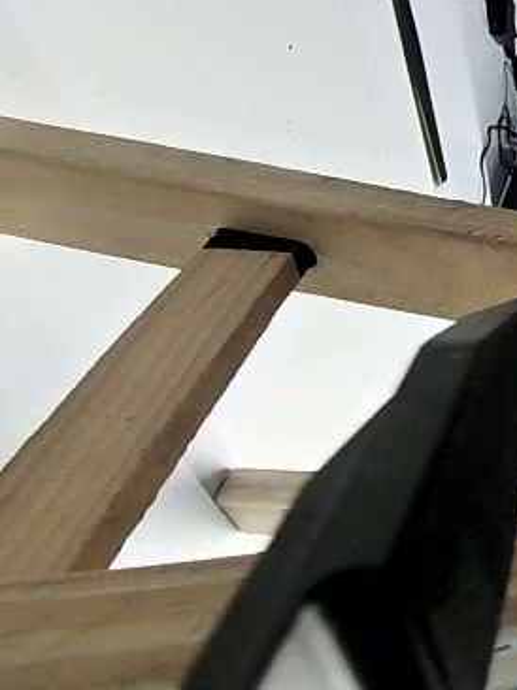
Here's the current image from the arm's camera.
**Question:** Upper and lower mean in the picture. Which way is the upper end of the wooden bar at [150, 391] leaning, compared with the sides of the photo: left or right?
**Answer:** Right

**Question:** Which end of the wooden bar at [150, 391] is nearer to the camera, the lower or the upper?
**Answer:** Lower

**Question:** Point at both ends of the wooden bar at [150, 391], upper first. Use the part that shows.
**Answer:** [264, 239] and [15, 584]

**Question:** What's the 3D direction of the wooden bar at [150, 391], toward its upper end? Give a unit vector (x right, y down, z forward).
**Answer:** (0.37, -0.73, 0.58)

